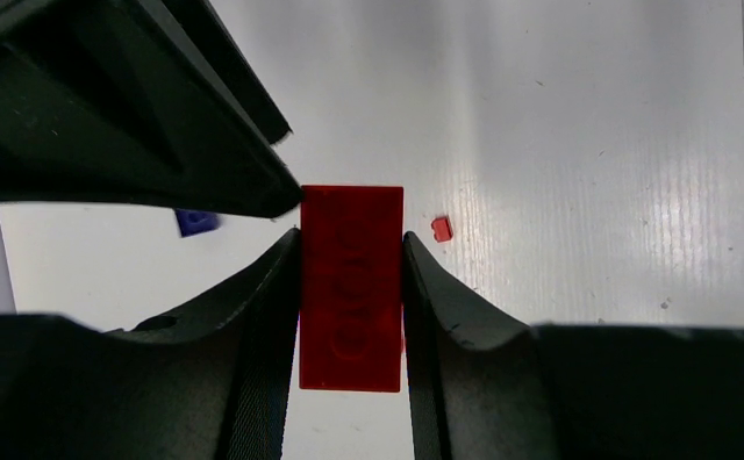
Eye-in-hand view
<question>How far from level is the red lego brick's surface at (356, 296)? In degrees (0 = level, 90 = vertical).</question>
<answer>28°</answer>
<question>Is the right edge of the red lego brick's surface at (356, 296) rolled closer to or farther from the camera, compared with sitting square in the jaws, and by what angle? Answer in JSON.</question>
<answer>{"direction": "farther", "degrees": 5}</answer>
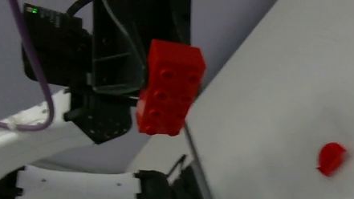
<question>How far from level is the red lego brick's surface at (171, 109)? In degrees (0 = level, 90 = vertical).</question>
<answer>83°</answer>
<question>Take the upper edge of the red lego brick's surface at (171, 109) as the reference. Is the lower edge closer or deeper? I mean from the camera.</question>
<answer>Deeper</answer>
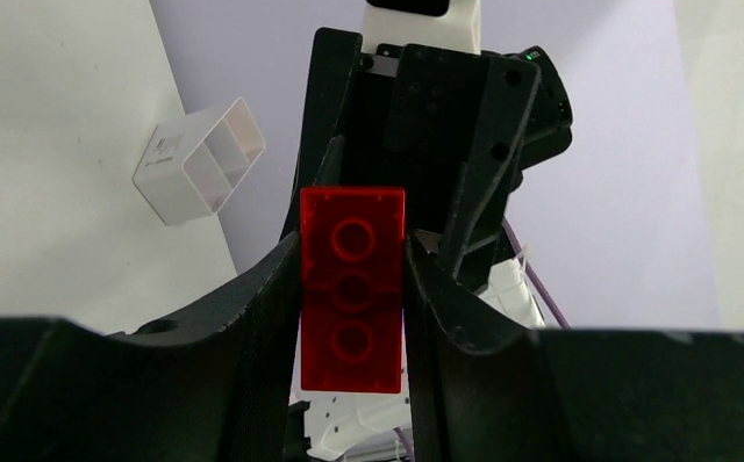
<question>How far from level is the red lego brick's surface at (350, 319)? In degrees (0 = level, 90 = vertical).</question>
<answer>83°</answer>
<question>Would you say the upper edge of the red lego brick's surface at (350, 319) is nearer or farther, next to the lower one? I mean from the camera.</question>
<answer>Nearer</answer>
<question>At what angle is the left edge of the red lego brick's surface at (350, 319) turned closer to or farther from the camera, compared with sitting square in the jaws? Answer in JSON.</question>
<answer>{"direction": "closer", "degrees": 4}</answer>
